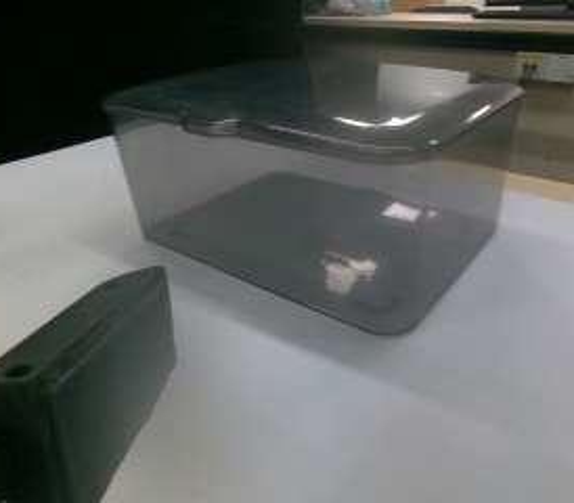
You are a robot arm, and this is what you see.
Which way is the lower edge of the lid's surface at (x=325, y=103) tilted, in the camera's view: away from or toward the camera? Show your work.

Normal (right, down, forward): x=-0.10, y=-0.85, z=-0.52
Result: toward the camera

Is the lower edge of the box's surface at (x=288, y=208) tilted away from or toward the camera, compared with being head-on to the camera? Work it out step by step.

Normal (right, down, forward): x=-0.64, y=0.43, z=-0.63
Result: away from the camera

